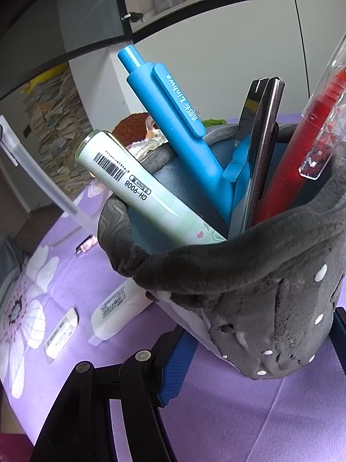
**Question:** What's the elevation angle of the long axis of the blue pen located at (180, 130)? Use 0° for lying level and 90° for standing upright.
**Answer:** 74°

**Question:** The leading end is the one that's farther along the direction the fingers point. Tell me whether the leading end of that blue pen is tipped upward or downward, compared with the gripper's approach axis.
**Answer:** down

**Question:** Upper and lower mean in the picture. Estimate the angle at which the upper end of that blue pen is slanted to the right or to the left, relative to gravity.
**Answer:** 13° left

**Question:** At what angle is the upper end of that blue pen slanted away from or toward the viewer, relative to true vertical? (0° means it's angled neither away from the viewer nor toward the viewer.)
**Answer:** 10° away

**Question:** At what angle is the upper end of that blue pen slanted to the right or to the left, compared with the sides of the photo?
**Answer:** 33° left

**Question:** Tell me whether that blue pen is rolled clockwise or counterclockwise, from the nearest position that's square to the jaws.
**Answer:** CCW

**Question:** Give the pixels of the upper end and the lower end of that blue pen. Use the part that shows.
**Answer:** (126, 46) and (237, 217)

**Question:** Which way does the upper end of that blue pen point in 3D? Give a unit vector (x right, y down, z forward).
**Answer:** x=-0.62, y=-0.69, z=-0.38

